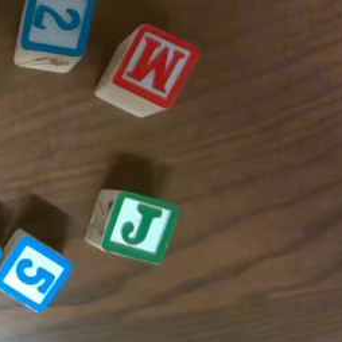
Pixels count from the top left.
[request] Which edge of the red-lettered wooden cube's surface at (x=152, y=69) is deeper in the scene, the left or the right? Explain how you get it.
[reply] Normal (right, down, forward): (0.43, -0.04, -0.90)
Result: The right edge.
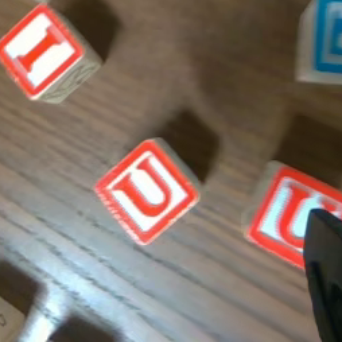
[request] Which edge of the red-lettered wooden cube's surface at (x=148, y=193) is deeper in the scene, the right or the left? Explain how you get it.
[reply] Normal (right, down, forward): (-0.10, 0.09, -0.99)
Result: The left edge.
